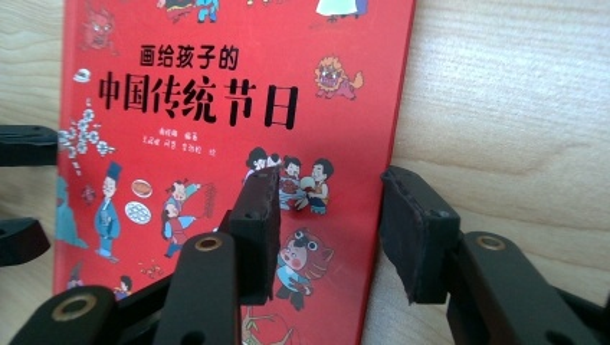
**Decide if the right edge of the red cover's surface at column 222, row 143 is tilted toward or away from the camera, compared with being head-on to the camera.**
Toward.

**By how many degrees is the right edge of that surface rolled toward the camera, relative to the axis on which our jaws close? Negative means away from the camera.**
21

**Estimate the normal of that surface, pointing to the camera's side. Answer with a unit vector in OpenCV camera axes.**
[-0.36, 0.05, -0.93]

